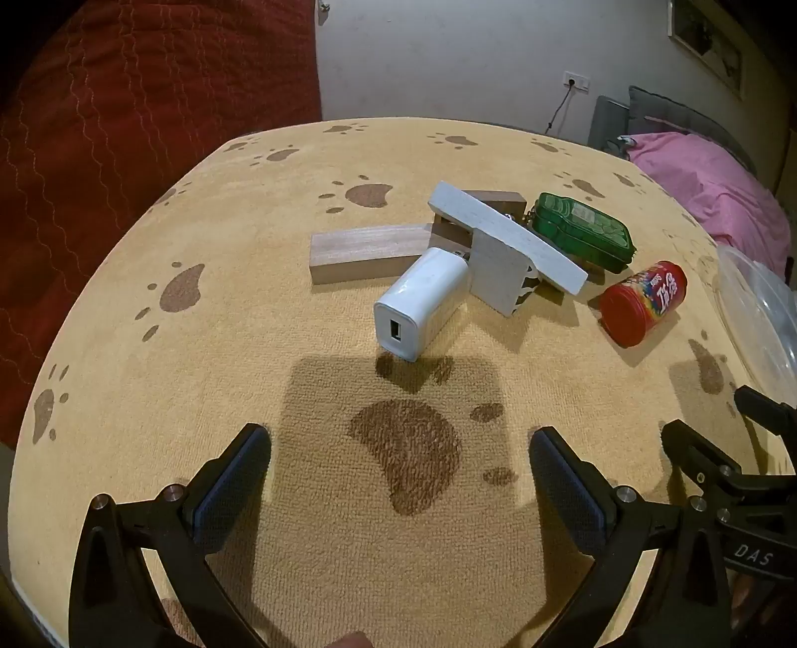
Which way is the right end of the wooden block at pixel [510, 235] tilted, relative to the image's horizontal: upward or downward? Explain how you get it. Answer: Ends: right [582, 286]; left [433, 191]
Result: Downward.
